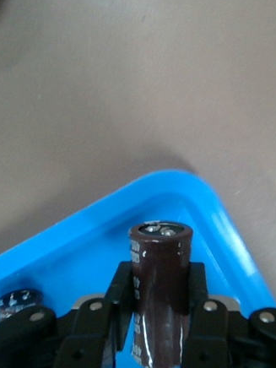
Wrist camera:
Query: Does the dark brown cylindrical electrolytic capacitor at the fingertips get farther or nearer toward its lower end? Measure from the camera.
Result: farther
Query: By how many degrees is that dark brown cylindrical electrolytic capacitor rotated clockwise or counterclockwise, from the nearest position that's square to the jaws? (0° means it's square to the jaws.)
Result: 0°
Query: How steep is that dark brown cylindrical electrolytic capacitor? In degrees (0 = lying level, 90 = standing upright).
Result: 1°
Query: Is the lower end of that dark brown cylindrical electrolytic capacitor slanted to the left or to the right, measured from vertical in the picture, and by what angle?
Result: to the right by 2°
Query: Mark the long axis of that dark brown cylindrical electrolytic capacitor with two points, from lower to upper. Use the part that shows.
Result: x=162, y=367 and x=158, y=221
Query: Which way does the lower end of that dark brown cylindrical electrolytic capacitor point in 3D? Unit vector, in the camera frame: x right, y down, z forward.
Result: [0.03, 0.99, 0.14]
